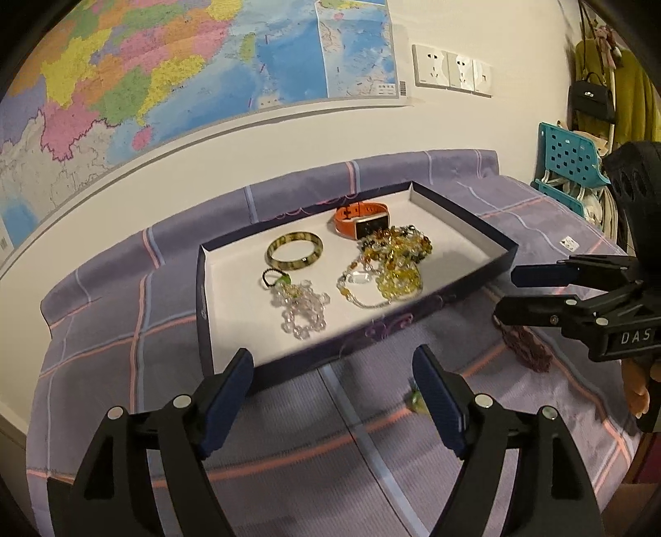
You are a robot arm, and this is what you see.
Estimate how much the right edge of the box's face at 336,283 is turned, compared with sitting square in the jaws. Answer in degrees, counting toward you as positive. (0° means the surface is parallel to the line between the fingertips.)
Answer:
6
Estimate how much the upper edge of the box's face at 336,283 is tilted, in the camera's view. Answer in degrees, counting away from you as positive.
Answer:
47
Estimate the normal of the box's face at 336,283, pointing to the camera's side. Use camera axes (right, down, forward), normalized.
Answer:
(-0.10, -0.76, -0.64)
